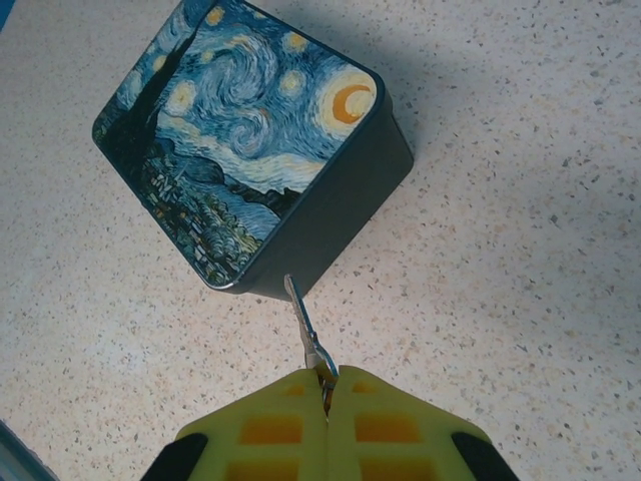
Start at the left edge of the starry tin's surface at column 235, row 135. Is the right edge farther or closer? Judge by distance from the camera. Closer
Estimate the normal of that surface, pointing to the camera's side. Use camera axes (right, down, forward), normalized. (-0.42, -0.23, -0.88)
